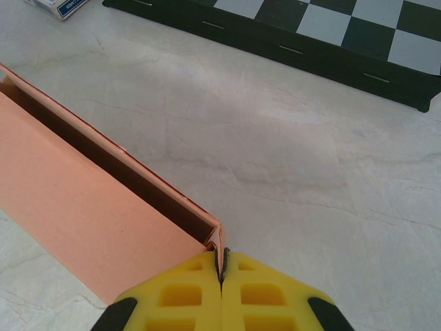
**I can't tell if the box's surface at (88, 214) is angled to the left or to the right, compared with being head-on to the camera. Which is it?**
To the left

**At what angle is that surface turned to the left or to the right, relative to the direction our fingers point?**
5° to the left

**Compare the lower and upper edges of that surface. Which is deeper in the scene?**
The upper edge

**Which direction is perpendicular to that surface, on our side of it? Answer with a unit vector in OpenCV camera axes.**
x=-0.07, y=-0.28, z=-0.96

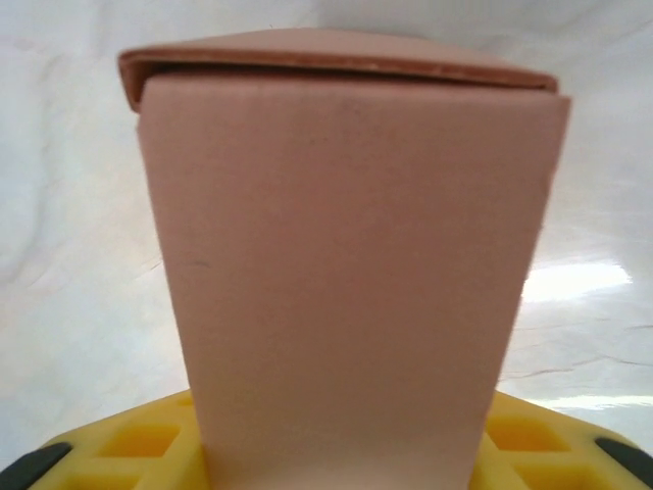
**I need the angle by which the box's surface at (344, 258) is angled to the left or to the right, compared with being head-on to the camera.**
1° to the left

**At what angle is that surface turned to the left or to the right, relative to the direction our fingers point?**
3° to the left

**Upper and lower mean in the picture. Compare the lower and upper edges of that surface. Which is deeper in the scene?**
The lower edge

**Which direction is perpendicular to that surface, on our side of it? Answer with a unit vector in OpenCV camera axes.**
x=-0.05, y=0.37, z=-0.93

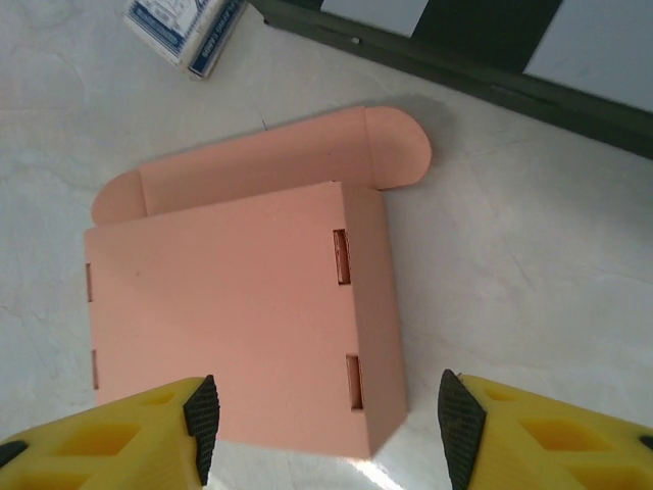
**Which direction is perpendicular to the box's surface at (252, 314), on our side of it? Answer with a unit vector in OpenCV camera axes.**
x=-0.42, y=-0.02, z=-0.91

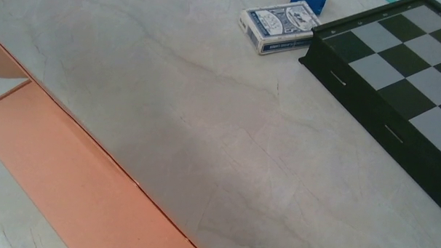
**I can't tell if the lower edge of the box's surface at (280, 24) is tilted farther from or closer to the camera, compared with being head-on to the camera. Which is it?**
Closer to the camera

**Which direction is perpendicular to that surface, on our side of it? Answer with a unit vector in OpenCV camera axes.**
x=0.11, y=-0.62, z=-0.77

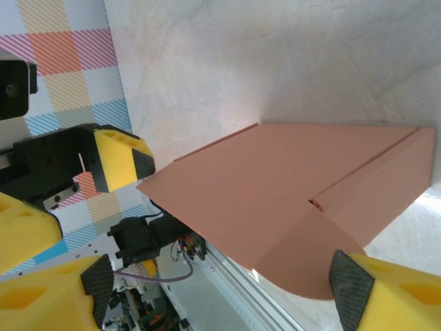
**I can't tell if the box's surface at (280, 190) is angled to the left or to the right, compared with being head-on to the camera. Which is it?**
To the left

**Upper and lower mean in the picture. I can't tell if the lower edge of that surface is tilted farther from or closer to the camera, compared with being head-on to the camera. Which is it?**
Closer to the camera

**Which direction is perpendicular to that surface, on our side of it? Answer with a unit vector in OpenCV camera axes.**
x=-0.26, y=-0.89, z=-0.36

